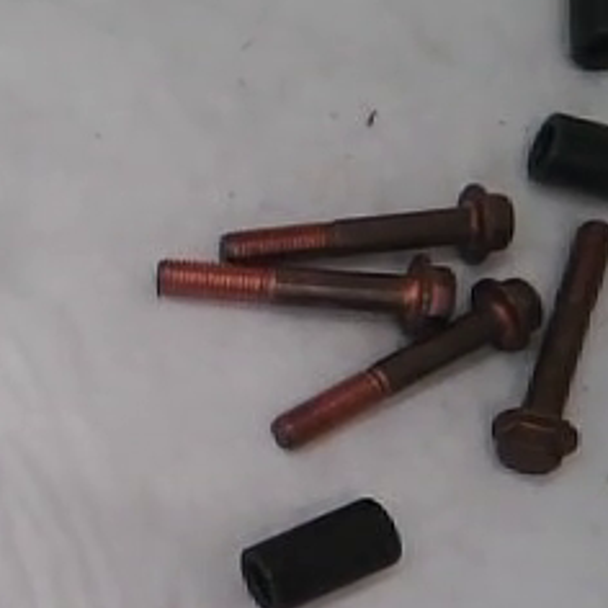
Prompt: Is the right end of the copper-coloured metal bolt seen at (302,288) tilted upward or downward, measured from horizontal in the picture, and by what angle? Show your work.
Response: Ends: right (454,297); left (157,278)
Result: 4° down

